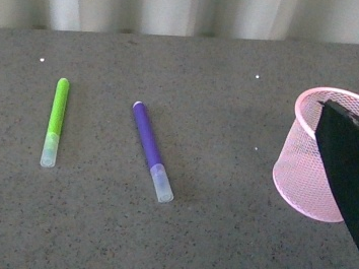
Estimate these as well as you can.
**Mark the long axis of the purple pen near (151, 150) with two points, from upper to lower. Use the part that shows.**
(136, 101) and (166, 202)

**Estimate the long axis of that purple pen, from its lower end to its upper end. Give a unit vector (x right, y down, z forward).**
(-0.27, -0.72, 0.64)

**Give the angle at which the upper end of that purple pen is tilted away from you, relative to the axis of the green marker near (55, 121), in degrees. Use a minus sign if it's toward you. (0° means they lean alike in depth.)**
0

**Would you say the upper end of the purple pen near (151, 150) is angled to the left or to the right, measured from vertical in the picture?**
left

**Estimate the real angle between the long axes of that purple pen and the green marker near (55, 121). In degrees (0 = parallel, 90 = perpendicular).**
12°

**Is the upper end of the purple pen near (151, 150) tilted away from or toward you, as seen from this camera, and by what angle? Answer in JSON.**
{"direction": "away", "degrees": 39}

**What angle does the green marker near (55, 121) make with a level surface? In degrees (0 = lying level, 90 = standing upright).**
4°

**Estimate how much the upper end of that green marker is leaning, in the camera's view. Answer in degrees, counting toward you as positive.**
-42

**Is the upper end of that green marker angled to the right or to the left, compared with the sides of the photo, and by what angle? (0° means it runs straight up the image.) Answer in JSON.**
{"direction": "right", "degrees": 12}

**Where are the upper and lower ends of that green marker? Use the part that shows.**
(64, 78) and (46, 167)

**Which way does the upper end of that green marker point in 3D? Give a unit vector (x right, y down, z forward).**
(-0.07, -0.76, 0.65)

